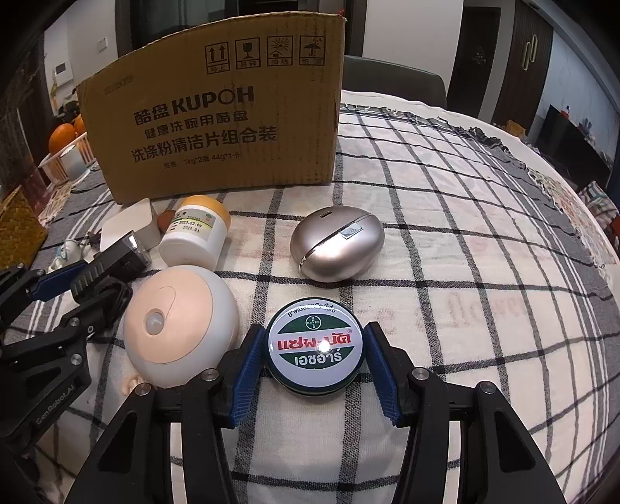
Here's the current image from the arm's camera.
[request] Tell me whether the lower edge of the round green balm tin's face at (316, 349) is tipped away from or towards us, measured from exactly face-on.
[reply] Towards
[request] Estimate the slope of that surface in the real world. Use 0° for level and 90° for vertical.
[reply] 1°
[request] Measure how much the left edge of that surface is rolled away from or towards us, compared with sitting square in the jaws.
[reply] 0°
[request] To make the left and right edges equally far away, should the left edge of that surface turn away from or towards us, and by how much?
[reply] Turn it away from us by 1°
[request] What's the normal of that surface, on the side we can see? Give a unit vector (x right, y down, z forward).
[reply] x=0.00, y=-0.63, z=-0.77
